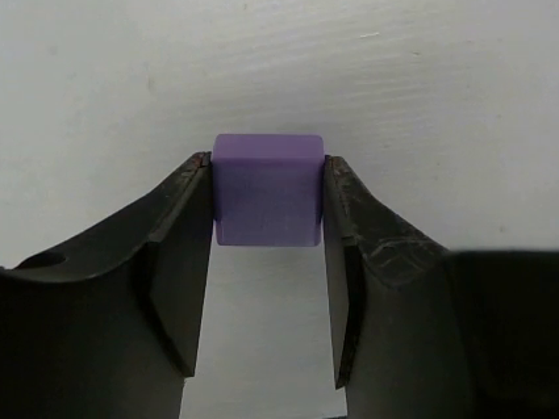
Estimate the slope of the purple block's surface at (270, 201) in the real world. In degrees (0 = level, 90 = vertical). 15°
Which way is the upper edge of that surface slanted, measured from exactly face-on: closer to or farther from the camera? closer
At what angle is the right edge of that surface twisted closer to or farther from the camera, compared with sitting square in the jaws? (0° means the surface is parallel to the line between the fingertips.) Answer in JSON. {"direction": "closer", "degrees": 1}
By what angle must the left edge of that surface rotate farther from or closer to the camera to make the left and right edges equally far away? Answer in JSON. {"turn": "closer", "degrees": 3}
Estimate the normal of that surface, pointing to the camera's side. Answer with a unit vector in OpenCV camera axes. (-0.03, 0.64, -0.77)
